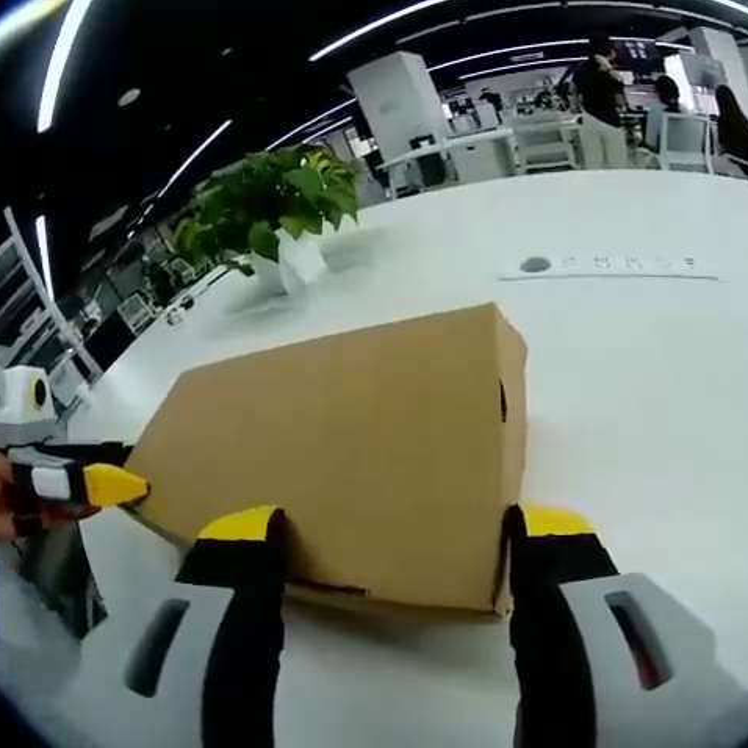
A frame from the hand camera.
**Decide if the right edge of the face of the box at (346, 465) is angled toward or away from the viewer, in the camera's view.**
toward

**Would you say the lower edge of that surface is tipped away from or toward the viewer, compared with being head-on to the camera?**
toward

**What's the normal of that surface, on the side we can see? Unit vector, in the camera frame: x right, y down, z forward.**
(-0.41, -0.67, -0.62)

